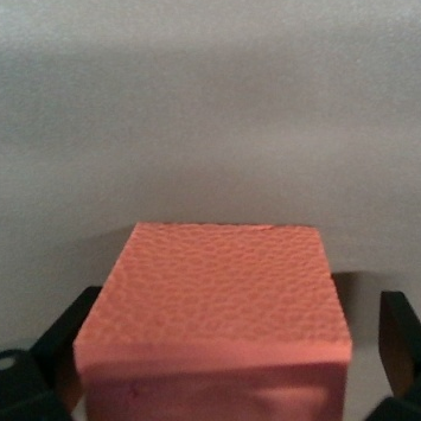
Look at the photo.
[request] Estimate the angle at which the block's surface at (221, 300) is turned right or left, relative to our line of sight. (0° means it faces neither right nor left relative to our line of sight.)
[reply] 1° left
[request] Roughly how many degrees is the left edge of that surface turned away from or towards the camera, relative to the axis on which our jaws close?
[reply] 3° towards
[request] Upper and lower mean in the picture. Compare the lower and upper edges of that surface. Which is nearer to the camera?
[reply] lower
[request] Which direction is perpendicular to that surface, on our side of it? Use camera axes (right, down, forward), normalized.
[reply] (-0.01, -0.90, -0.44)
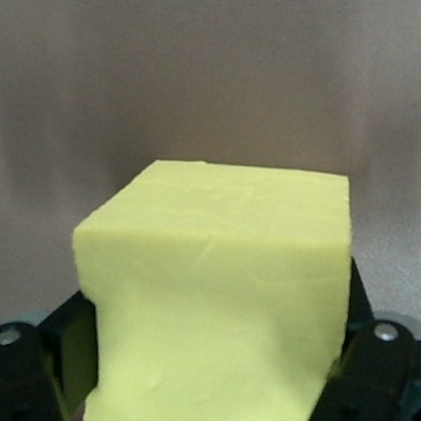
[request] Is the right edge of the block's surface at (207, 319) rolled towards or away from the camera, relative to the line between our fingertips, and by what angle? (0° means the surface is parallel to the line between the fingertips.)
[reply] 5° towards
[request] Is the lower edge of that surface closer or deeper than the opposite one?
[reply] deeper
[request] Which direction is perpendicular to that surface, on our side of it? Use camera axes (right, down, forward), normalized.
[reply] (-0.19, 0.38, -0.91)
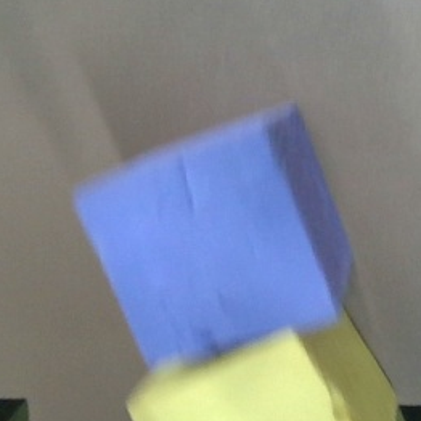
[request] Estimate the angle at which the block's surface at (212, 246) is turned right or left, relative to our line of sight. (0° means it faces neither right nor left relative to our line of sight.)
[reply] 15° left
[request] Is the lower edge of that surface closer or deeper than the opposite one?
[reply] deeper
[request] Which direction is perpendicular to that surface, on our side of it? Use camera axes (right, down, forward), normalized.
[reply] (-0.24, 0.27, -0.93)
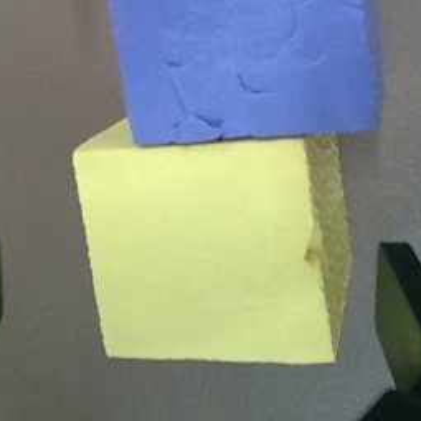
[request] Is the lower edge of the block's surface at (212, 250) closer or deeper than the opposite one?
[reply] deeper
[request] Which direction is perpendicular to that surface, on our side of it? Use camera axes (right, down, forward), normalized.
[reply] (-0.26, 0.38, -0.89)
